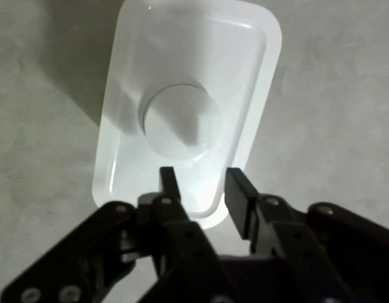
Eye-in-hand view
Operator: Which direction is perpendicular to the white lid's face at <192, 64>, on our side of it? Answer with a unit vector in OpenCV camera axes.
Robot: [0.21, 0.17, -0.96]
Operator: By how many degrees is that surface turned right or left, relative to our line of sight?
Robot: 12 deg right
